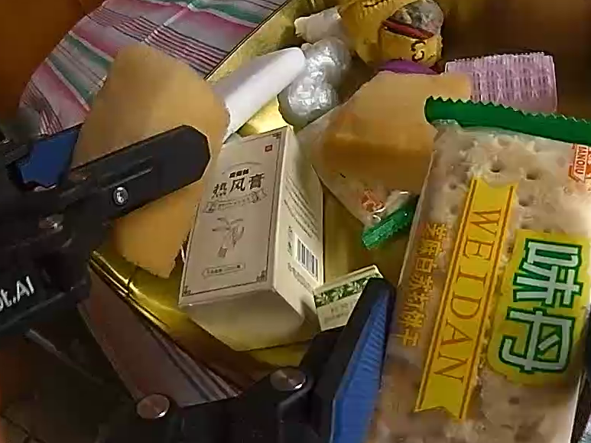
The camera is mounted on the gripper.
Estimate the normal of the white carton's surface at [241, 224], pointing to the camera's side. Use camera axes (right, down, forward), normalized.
x=-0.41, y=-0.57, z=-0.71

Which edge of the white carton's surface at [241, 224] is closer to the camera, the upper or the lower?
lower

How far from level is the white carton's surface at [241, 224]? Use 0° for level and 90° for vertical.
3°

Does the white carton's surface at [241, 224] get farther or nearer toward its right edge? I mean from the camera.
nearer

